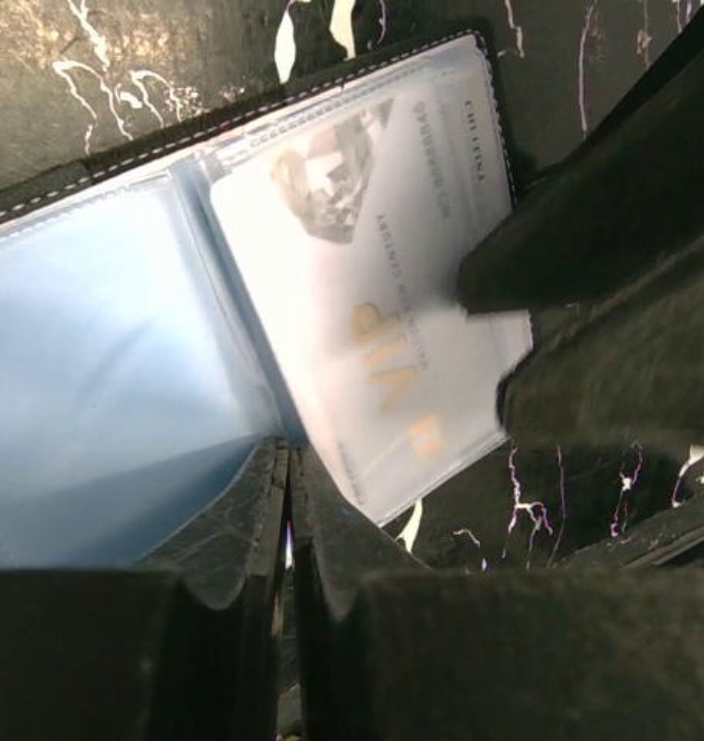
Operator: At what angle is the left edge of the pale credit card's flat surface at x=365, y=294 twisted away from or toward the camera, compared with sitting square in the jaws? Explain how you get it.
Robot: Normal (right, down, forward): x=0.55, y=0.24, z=-0.80
Line between the fingertips: x=1.00, y=0.00, z=0.08
Result: 29 degrees toward the camera
